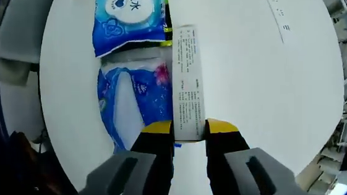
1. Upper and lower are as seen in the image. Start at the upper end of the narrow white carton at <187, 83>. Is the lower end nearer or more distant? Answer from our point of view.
Nearer.
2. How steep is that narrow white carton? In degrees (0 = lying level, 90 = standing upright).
16 deg.
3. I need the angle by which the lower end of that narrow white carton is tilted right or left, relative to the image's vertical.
Right by 3 deg.
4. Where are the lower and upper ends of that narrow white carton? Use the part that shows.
<190, 140> and <184, 25>
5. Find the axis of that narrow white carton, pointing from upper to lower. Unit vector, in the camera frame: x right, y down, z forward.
(0.02, 0.98, -0.18)
